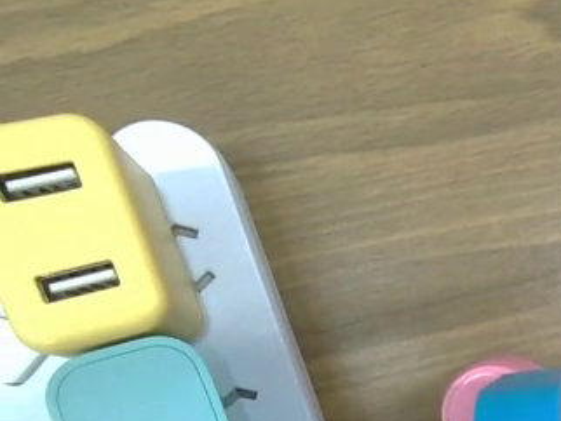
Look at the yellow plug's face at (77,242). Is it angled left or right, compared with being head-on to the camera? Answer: left
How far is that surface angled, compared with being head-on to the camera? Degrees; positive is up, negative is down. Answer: 10
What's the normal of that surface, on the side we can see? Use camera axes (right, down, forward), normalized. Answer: [-0.08, -0.22, -0.97]
